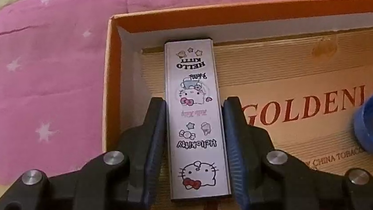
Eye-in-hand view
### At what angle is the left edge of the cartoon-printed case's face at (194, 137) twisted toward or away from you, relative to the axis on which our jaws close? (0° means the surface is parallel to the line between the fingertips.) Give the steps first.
Normal (right, down, forward): (-0.09, -0.32, -0.94)
Line between the fingertips: (1.00, 0.01, -0.02)
Result: Away by 4 degrees.

